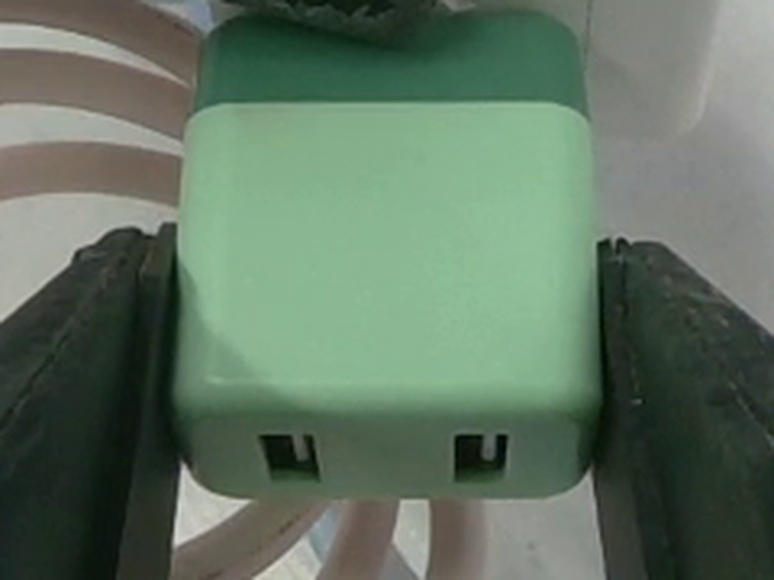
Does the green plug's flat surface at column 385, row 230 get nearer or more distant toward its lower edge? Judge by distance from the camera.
Nearer

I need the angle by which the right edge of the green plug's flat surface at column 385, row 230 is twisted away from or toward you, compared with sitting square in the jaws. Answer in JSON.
{"direction": "toward", "degrees": 1}

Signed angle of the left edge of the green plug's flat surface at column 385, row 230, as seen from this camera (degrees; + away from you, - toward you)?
2

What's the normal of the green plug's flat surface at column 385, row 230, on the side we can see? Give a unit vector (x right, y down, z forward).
(-0.03, -0.40, -0.92)

